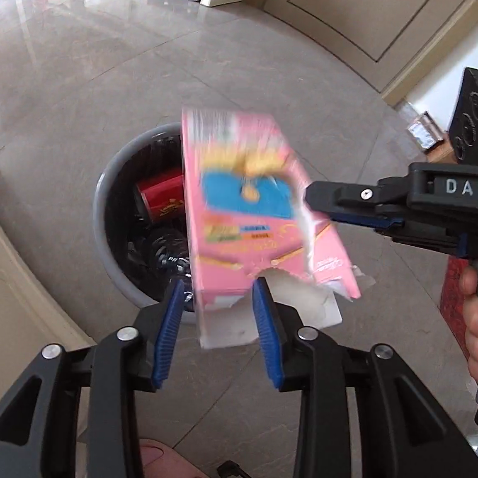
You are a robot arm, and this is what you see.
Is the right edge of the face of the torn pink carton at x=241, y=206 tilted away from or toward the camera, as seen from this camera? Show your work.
Normal (right, down, forward): [0.25, -0.40, -0.88]
Result: Away from the camera.
